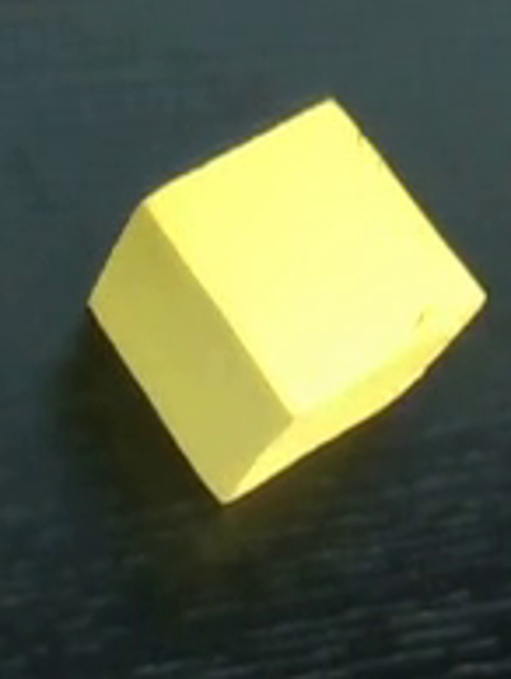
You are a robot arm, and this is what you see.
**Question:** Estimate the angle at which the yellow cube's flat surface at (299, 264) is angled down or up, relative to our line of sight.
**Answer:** 26° up

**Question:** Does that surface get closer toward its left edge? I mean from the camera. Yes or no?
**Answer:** yes

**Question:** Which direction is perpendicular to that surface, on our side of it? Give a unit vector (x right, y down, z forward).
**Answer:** (0.25, -0.40, -0.88)

